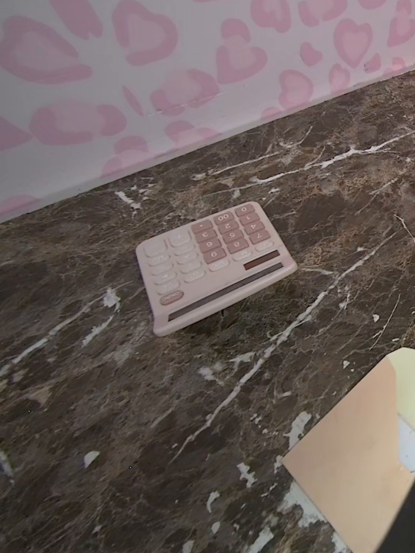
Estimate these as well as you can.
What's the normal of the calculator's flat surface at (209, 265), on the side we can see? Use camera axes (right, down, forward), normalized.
x=-0.40, y=-0.65, z=-0.65
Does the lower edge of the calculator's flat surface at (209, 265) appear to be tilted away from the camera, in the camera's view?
No.
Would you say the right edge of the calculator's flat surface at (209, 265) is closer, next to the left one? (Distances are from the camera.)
Yes.
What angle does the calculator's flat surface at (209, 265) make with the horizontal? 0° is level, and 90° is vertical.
8°.
